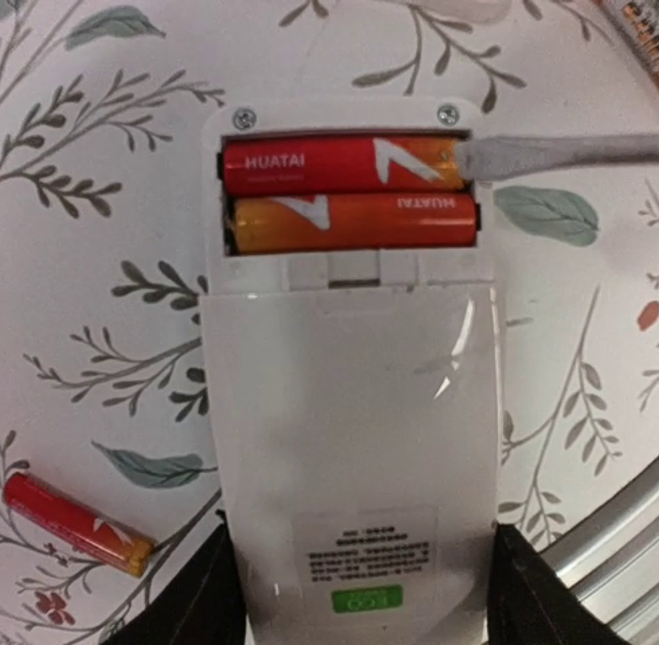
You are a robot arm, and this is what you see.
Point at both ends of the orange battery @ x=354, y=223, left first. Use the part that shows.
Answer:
x=231, y=230 and x=477, y=221
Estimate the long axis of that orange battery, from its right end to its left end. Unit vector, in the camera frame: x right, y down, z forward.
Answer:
[-1.00, 0.05, -0.01]
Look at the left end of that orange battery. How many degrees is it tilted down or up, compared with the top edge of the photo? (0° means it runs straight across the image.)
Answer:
2 deg down
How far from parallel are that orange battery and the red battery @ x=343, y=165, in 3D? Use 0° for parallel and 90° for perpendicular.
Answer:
1 deg
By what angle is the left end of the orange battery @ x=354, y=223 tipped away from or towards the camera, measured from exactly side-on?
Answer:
4 deg towards
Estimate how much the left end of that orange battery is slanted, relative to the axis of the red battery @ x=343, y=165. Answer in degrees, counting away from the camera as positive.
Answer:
0
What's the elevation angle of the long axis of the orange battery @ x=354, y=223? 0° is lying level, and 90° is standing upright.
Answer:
2 deg
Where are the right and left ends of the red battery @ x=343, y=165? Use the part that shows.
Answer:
x=464, y=167 and x=223, y=171
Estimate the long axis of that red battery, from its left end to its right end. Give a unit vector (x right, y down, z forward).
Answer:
[1.00, -0.04, 0.01]
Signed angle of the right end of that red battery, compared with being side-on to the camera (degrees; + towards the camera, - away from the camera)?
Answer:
-3
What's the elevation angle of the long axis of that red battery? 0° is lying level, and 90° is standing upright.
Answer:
2 deg
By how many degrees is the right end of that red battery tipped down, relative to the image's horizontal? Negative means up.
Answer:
-1
